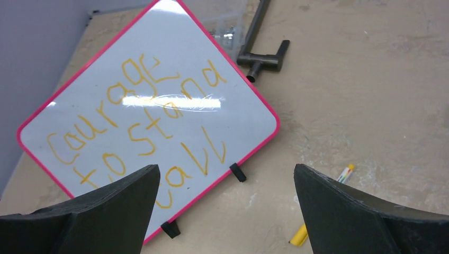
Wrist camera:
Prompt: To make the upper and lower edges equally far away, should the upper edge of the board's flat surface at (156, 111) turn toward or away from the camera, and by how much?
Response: Turn it away from the camera by 2°.

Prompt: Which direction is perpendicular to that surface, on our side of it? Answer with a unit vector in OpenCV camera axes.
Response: x=-0.02, y=0.10, z=-1.00

